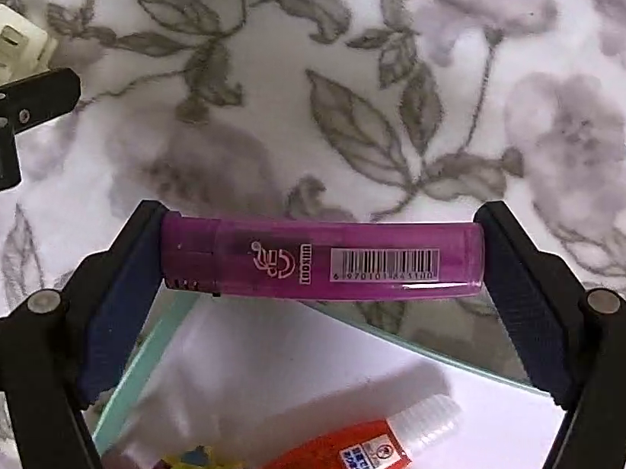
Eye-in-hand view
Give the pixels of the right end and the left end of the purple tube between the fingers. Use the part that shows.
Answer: (484,257) and (160,254)
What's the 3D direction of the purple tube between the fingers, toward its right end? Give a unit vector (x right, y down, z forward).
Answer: (1.00, 0.01, -0.04)
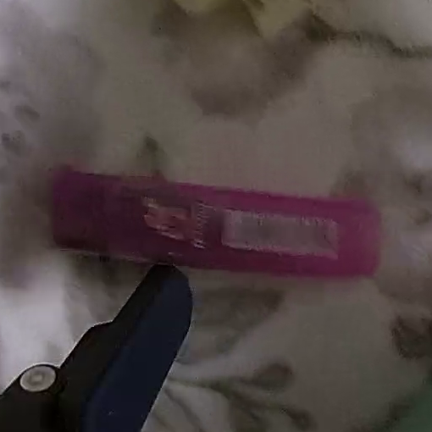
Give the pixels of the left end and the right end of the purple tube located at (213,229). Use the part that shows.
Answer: (49,203) and (380,247)
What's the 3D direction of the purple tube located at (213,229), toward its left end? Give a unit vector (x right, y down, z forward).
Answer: (-0.99, -0.12, 0.00)
